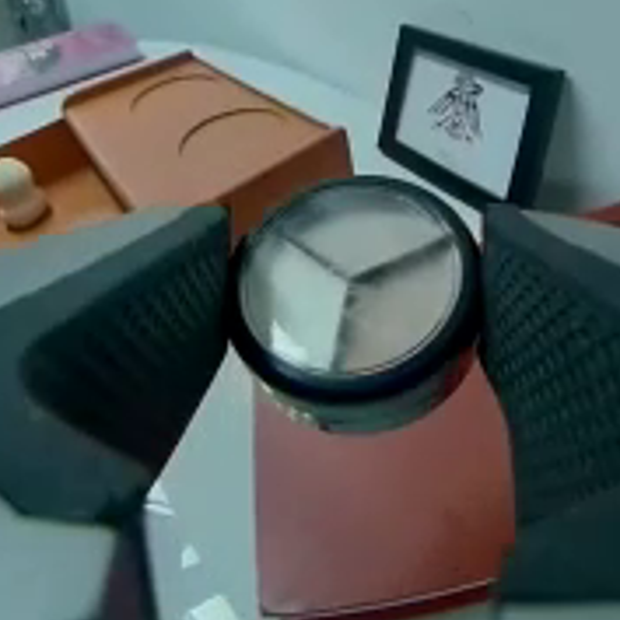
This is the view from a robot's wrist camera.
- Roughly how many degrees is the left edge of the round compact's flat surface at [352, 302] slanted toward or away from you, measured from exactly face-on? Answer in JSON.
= {"direction": "away", "degrees": 2}
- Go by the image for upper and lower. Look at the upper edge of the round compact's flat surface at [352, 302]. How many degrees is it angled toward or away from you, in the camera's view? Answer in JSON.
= {"direction": "away", "degrees": 16}
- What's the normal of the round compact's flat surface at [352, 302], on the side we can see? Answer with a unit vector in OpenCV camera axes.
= [-0.10, -0.27, -0.96]
